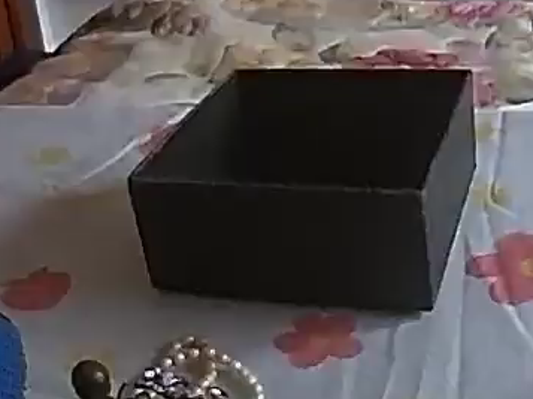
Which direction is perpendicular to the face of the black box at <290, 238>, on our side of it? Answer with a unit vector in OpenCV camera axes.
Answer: [-0.28, 0.49, -0.83]
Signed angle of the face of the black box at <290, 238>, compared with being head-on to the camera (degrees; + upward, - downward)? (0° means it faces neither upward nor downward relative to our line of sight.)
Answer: -33
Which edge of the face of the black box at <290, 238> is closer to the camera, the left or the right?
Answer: right
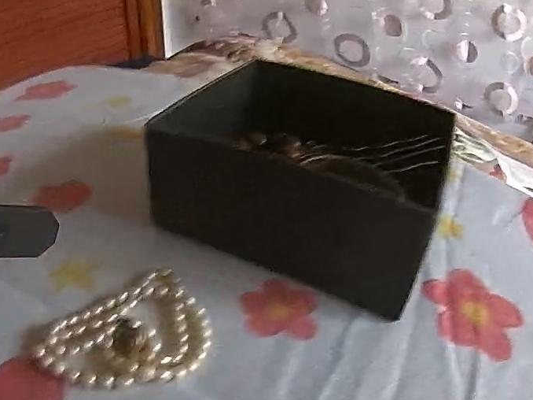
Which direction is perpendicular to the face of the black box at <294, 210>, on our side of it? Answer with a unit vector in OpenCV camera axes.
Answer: [-0.40, 0.47, -0.78]
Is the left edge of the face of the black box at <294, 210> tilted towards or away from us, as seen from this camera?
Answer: away
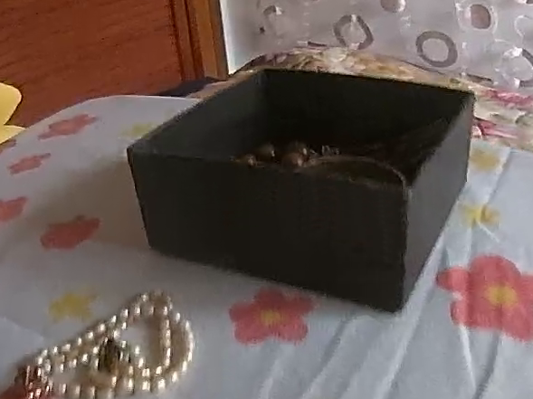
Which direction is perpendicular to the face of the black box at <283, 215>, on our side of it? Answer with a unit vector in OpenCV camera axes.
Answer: [-0.48, 0.47, -0.74]
